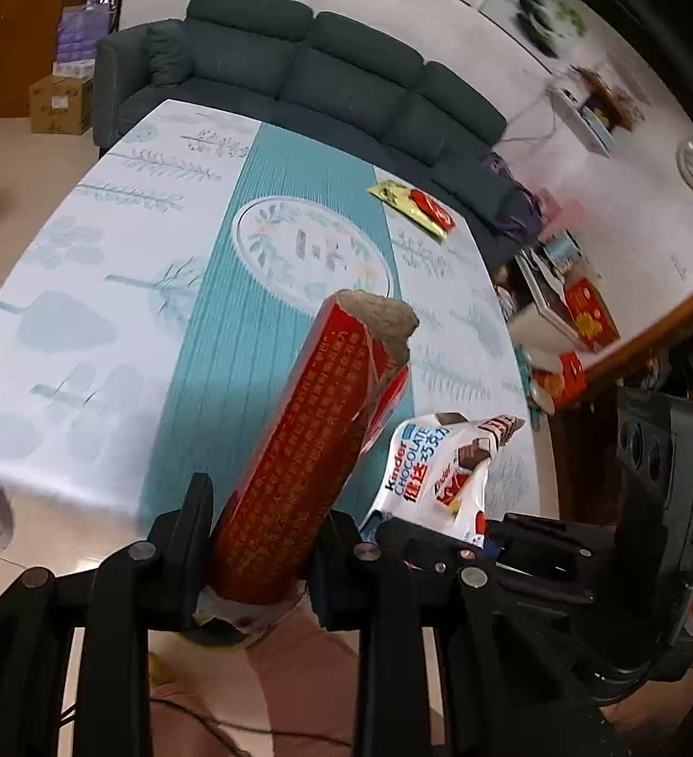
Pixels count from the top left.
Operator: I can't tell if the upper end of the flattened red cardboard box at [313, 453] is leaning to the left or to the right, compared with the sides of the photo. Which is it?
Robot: right
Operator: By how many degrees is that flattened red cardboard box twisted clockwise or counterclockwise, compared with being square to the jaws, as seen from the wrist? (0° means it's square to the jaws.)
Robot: CW by 22 deg
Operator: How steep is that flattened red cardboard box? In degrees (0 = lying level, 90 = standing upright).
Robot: 37 deg
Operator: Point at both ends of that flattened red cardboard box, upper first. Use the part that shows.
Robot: [382, 293] and [231, 607]
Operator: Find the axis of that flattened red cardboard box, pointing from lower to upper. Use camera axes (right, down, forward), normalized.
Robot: x=0.40, y=-0.92, z=0.01
